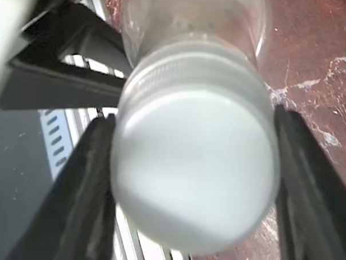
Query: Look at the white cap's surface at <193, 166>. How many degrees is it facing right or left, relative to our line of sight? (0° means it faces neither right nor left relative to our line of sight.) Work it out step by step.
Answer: Normal (right, down, forward): (-0.06, 0.45, -0.89)
Result: left by 1°
